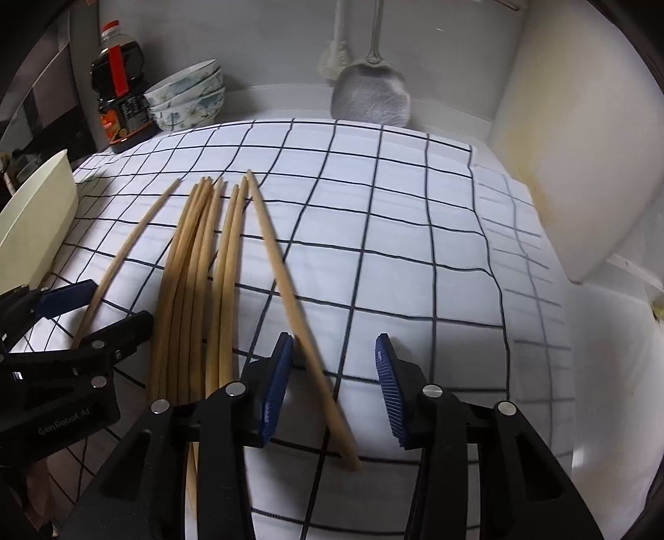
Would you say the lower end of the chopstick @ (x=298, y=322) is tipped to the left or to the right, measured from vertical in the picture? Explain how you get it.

Ends: lower (x=357, y=470); upper (x=250, y=169)
Result: right

